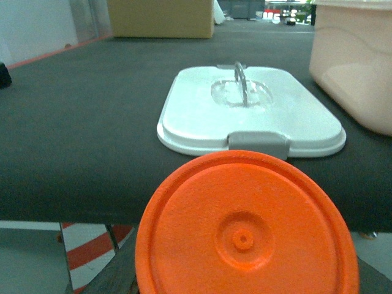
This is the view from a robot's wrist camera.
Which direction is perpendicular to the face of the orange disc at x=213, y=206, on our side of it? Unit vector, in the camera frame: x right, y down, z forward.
x=-0.02, y=-0.19, z=-0.98

